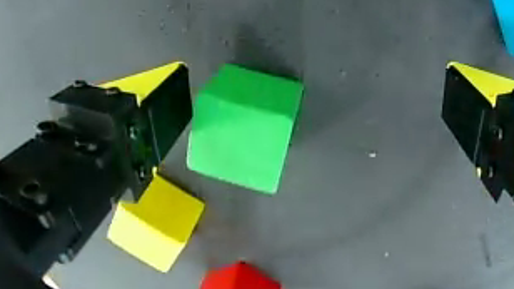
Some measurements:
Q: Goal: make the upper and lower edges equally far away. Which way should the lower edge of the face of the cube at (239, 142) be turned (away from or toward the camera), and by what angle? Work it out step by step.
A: Normal (right, down, forward): x=-0.21, y=0.50, z=-0.84
Result: Turn it 31° toward the camera
